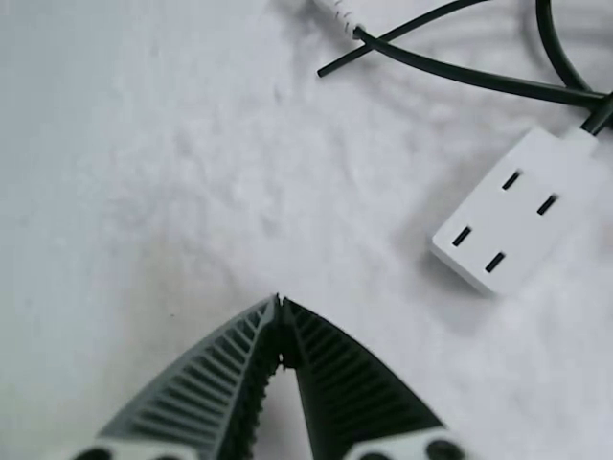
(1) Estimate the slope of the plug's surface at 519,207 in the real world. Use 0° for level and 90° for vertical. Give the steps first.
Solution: Normal (right, down, forward): x=-0.23, y=-0.13, z=-0.96
Up: x=-0.29, y=-0.17, z=-0.94
Result: 4 degrees
